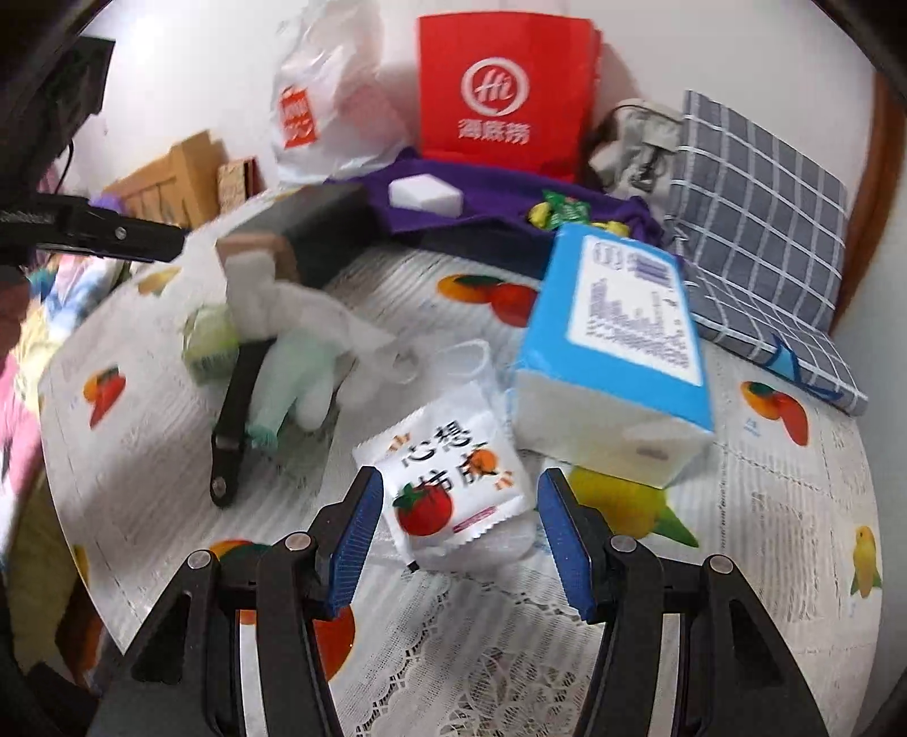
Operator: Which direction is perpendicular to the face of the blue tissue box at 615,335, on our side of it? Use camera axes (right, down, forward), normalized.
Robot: (0.01, -0.67, -0.74)
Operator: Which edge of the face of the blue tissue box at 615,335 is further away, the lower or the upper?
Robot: The upper edge.
